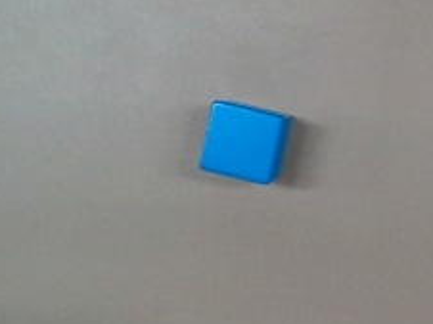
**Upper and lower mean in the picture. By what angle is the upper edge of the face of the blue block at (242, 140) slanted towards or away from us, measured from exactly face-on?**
1° towards

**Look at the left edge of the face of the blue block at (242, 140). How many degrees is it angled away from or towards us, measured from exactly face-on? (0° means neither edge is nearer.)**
11° away

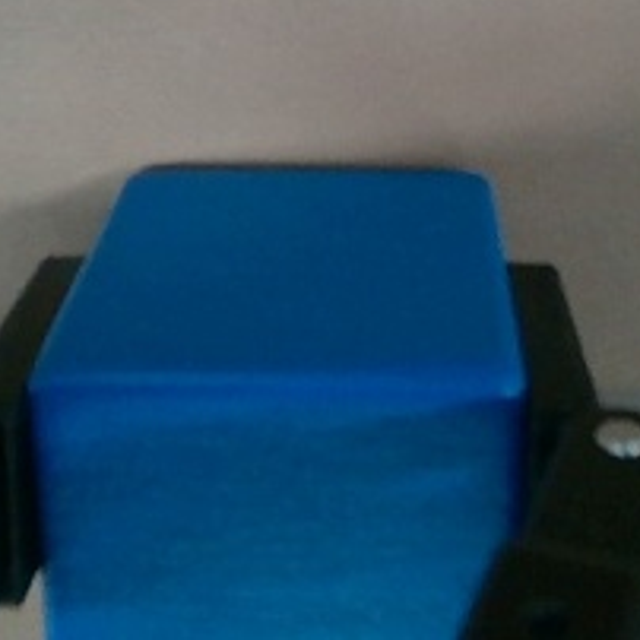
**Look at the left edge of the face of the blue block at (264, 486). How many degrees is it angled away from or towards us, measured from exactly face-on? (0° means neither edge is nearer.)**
6° away

